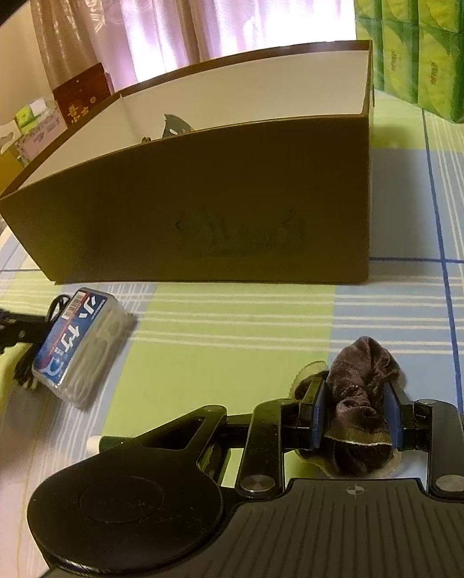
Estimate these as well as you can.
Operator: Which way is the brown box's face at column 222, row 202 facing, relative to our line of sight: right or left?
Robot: left
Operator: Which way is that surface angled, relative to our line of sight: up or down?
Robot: down
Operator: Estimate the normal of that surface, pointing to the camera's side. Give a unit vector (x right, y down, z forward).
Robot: x=-0.27, y=0.79, z=-0.55
